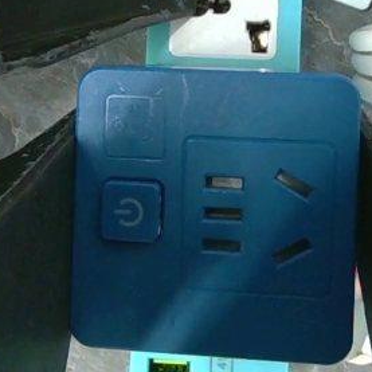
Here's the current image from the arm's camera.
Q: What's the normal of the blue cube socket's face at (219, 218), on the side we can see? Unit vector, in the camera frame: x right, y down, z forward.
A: (-0.13, 0.13, -0.98)
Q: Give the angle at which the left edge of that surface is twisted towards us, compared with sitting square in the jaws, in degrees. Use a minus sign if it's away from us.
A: -4
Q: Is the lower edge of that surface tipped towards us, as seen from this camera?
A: No.
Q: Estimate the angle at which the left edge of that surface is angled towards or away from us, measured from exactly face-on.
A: 4 deg away.
